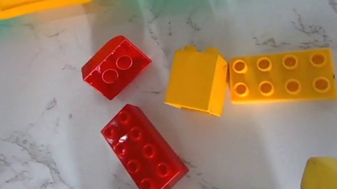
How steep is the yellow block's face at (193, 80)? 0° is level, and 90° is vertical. 1°.
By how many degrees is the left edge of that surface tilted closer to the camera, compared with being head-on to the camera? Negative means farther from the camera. -20
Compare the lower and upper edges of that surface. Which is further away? Upper.
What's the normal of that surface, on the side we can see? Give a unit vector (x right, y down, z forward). [-0.40, -0.17, -0.90]
